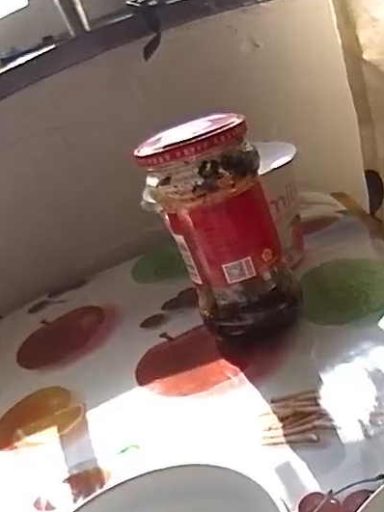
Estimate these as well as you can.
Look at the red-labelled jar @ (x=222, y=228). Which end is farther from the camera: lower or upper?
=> Lower.
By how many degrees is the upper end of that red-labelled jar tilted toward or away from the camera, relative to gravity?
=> 1° away.
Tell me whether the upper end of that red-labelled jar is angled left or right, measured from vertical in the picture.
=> Left.
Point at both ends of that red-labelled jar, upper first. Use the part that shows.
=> (x=180, y=124) and (x=262, y=334)
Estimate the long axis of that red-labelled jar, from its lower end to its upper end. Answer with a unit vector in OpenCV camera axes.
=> (-0.36, -0.87, -0.34)
